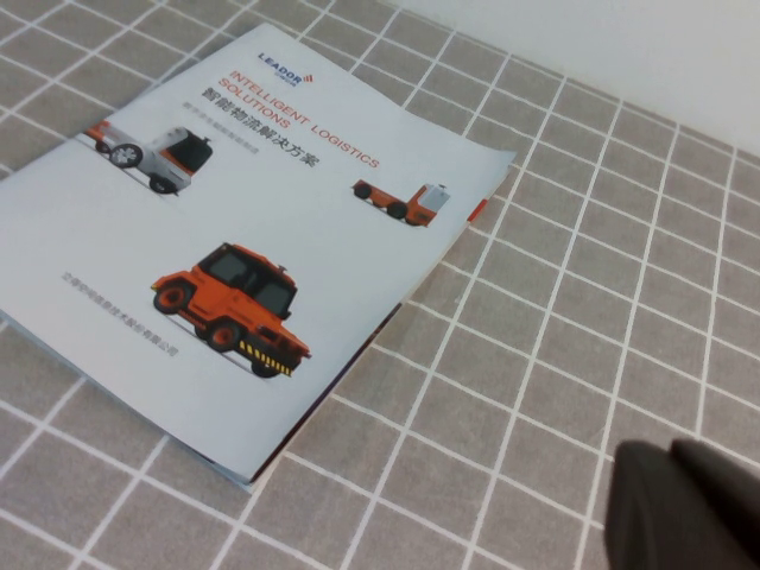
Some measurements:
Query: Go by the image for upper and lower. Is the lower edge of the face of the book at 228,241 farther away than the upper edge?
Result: Nope
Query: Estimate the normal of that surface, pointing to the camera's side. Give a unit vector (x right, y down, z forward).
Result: x=0.23, y=-0.61, z=-0.76
